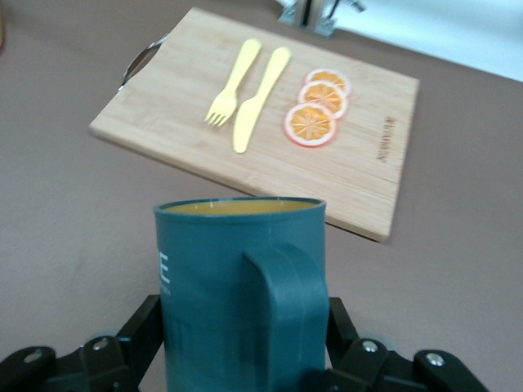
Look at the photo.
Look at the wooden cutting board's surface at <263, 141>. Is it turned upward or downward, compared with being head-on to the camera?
up
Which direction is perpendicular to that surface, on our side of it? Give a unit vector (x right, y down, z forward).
x=0.07, y=-0.47, z=-0.88
